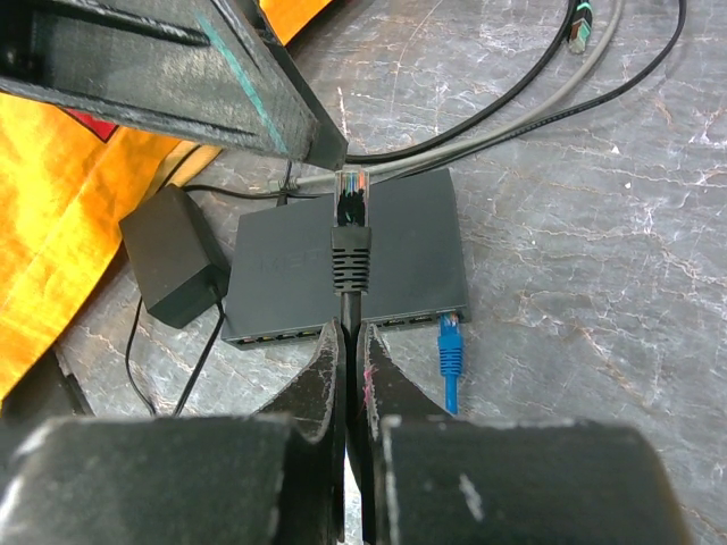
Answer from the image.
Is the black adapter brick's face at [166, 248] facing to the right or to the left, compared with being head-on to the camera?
to the left
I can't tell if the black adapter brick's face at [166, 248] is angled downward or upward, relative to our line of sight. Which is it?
upward
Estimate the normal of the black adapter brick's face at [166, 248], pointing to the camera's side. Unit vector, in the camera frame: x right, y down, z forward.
x=-0.32, y=-0.45, z=-0.83
